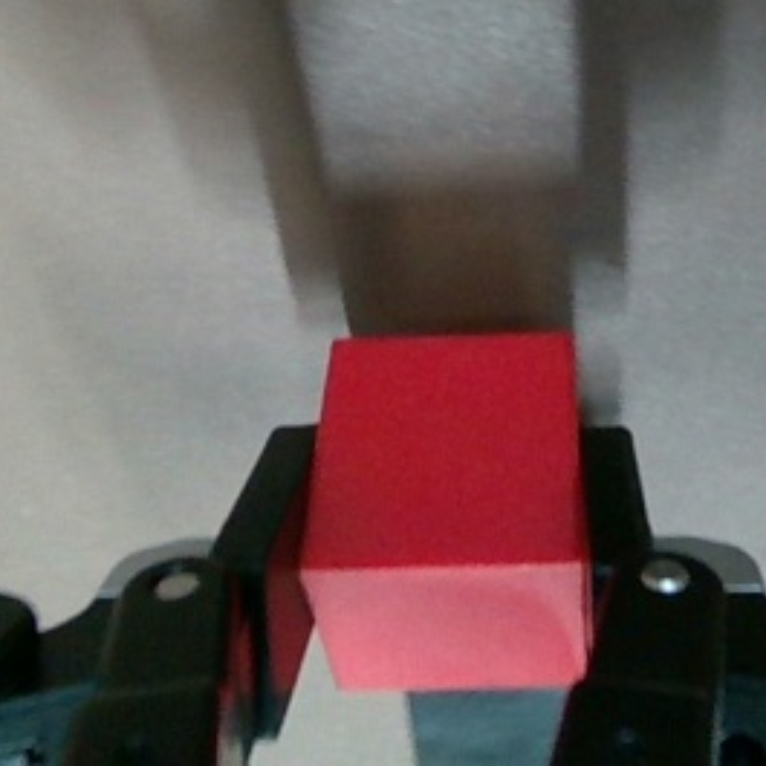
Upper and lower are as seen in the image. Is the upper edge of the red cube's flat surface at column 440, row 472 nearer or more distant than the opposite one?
More distant.
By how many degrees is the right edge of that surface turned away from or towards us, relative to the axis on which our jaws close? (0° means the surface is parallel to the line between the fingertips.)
Towards by 1 degree.
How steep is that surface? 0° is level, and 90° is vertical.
85 degrees.
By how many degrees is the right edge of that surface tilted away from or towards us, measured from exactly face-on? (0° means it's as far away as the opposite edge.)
Towards by 5 degrees.
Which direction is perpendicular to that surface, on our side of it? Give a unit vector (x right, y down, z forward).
x=-0.11, y=-0.60, z=-0.79
